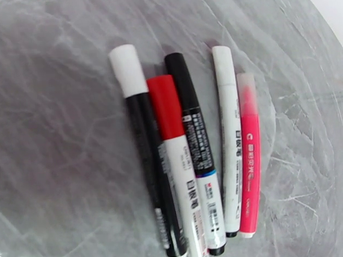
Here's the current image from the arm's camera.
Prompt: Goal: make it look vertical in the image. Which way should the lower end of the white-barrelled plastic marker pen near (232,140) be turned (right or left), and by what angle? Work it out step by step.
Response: Ends: lower (229,237); upper (220,45)
Result: Turn it left by 3°

